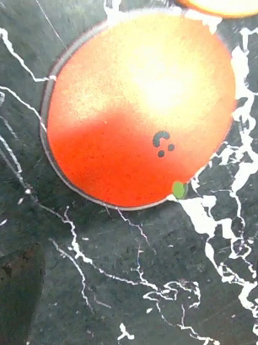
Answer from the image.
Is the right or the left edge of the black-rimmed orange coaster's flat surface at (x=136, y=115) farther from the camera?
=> right
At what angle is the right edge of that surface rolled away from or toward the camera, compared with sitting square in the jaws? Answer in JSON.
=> {"direction": "away", "degrees": 20}
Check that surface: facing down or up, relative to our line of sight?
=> down
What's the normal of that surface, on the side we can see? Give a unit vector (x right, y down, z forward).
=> (0.28, 0.38, -0.88)
